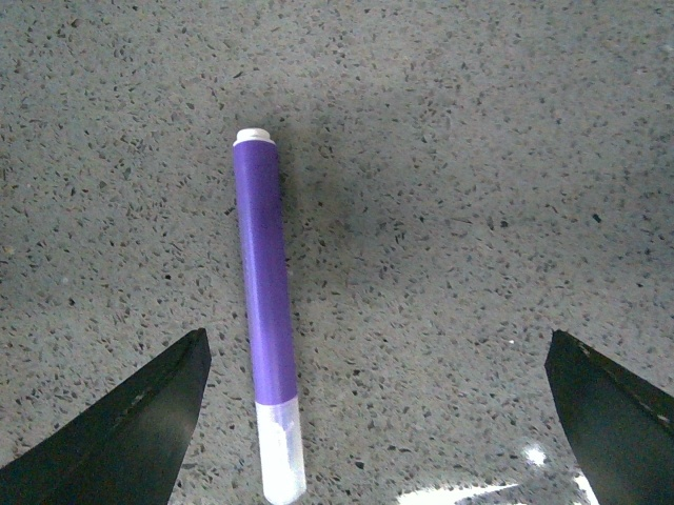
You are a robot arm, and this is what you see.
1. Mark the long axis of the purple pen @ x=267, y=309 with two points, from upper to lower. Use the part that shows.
x=251, y=128 and x=286, y=504
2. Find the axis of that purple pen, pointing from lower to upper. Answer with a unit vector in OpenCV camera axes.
(-0.10, -0.99, 0.06)
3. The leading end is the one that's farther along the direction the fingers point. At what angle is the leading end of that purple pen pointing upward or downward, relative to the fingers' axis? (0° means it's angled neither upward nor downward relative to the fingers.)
57 degrees up
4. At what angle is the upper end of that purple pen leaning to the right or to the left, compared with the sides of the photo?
5 degrees left
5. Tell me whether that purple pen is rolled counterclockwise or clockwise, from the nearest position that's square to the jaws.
CCW
